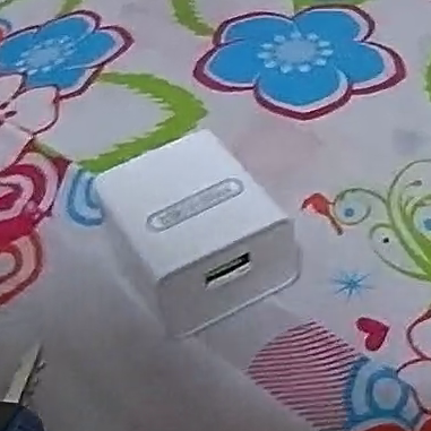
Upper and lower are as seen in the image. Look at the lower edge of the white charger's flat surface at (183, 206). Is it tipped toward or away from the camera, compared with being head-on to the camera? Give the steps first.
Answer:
Normal (right, down, forward): [-0.15, -0.70, -0.70]
Result: toward
